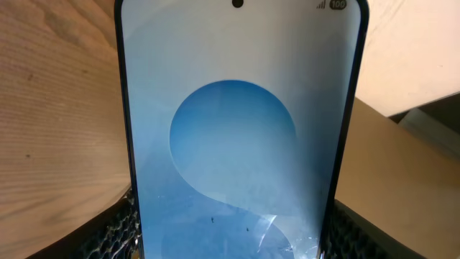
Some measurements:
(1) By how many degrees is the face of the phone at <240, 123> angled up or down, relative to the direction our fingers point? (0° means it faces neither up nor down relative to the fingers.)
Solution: 9° up.
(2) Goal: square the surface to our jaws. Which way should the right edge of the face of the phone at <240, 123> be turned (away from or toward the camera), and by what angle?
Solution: Turn it 3° away from the camera.
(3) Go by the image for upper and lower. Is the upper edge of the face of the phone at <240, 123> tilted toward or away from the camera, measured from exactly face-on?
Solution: Toward.
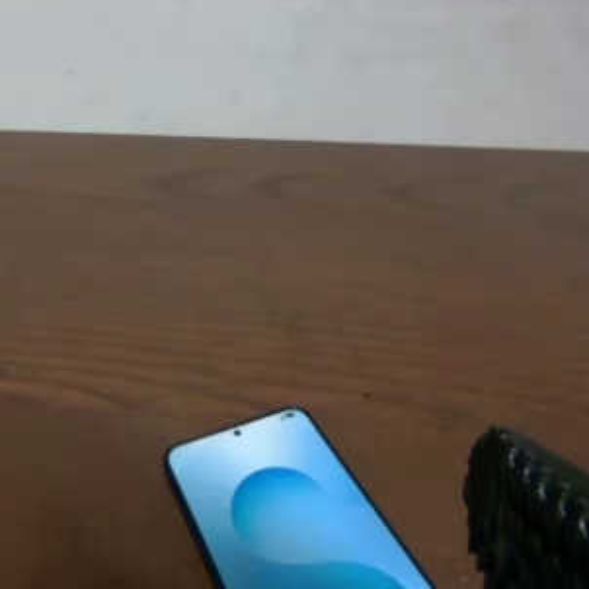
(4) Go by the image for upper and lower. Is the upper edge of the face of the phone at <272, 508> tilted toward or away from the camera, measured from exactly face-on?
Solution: Away.
